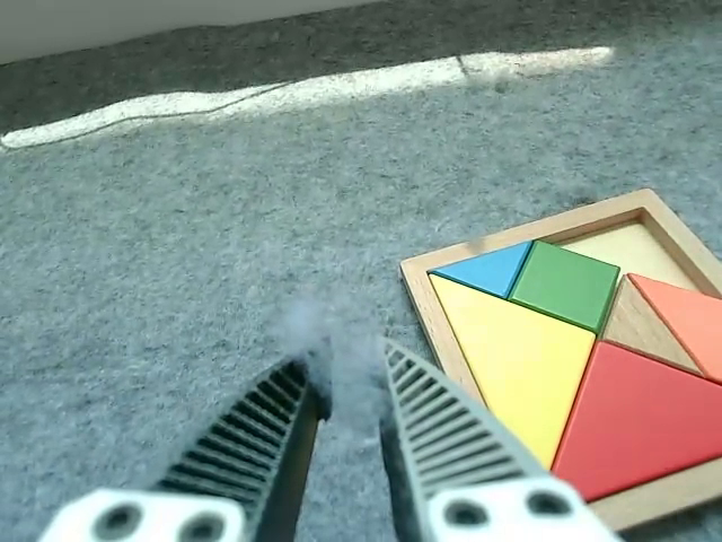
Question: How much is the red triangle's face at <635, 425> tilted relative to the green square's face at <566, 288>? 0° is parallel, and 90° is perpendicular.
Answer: 1 degree

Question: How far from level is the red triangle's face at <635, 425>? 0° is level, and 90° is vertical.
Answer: 1 degree

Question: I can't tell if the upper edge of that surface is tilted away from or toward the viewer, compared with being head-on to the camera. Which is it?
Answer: away

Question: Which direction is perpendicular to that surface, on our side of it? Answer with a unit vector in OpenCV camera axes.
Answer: x=-0.11, y=-0.60, z=-0.79

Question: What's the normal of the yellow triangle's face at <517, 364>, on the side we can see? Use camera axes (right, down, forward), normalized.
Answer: x=-0.13, y=-0.61, z=-0.78

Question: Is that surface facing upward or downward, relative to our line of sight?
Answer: up

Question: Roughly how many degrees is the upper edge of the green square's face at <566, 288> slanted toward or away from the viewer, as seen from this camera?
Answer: away by 36 degrees

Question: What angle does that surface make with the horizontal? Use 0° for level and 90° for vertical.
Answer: 0 degrees

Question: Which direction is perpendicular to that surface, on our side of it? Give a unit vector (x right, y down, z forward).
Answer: x=-0.12, y=-0.61, z=-0.78

